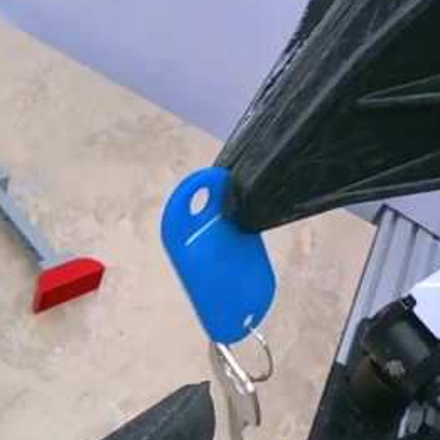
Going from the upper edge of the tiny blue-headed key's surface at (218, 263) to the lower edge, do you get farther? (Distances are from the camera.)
Yes.

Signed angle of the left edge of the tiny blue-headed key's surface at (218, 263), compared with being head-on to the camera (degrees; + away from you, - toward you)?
-28

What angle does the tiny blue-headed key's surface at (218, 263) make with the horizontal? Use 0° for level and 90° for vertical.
60°.

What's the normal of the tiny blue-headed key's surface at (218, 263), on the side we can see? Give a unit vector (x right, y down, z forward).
[0.44, 0.31, -0.84]

